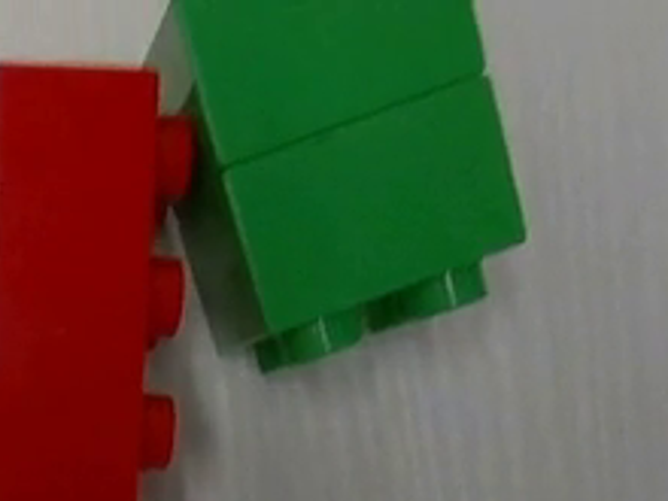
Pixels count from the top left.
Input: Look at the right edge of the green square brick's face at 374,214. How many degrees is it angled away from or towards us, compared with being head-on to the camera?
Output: Away by 17 degrees.
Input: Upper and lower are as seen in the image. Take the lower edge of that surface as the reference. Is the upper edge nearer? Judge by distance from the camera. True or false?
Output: False.
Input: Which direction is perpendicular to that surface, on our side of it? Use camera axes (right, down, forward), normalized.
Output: [0.26, -0.14, -0.96]
